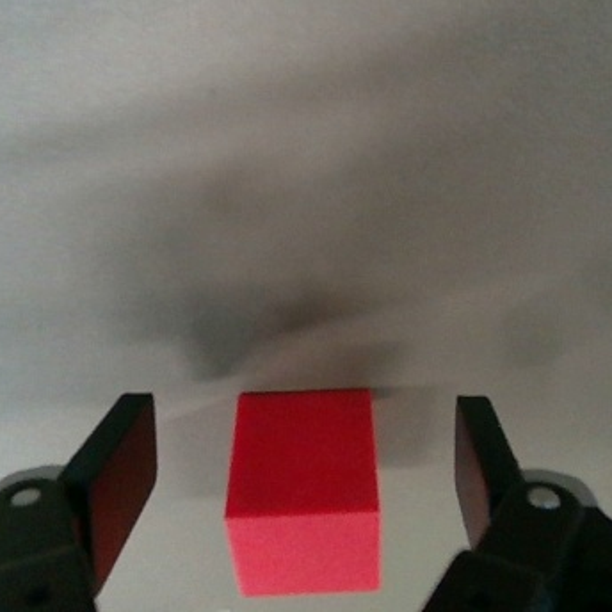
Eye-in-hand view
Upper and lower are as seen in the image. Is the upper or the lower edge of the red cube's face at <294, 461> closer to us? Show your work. Normal (right, down, forward): x=-0.03, y=-0.77, z=-0.64
Result: lower
